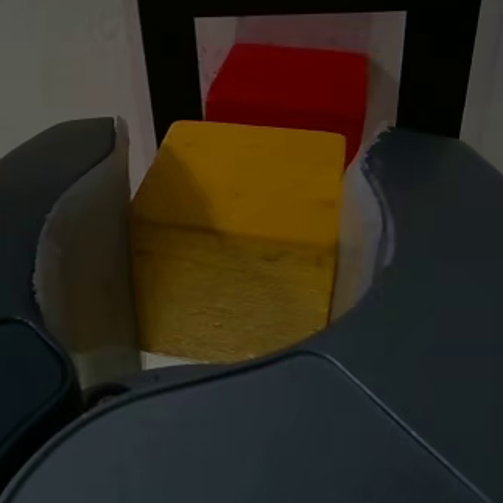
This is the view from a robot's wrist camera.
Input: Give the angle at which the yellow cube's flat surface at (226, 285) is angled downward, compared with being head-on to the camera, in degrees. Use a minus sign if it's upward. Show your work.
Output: Normal (right, down, forward): (-0.14, 0.49, -0.86)
Result: 33
